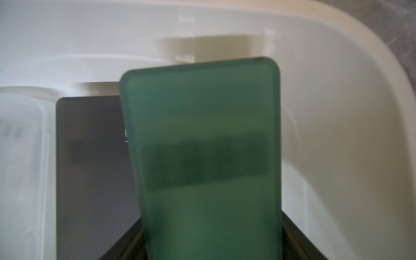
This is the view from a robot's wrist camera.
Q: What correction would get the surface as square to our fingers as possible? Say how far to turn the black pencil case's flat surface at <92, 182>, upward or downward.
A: Turn it down by 28 deg.
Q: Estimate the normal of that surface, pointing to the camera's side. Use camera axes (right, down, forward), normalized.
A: x=-0.07, y=-0.04, z=-1.00
